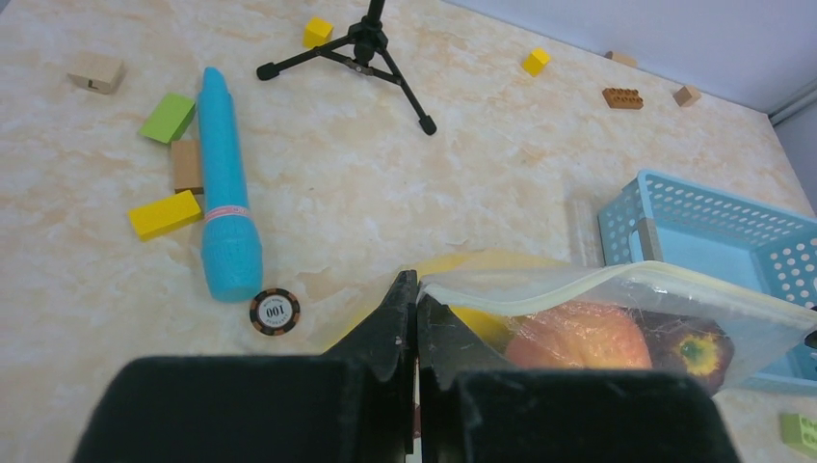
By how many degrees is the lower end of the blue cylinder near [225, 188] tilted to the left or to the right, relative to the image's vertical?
Right by 8°
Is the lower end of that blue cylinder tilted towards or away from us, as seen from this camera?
Towards
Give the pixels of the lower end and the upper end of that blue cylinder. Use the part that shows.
[241, 301] and [208, 67]
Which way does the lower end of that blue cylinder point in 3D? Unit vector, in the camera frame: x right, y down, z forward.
x=0.30, y=0.86, z=-0.42
